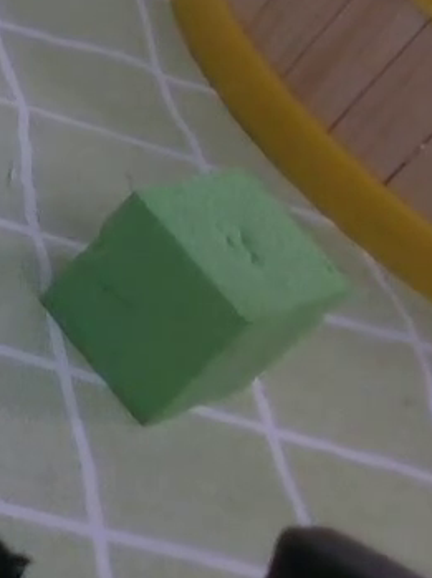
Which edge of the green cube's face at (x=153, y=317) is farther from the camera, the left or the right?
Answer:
left
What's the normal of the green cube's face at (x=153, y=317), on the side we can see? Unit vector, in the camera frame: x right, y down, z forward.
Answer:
[-0.56, 0.18, -0.81]
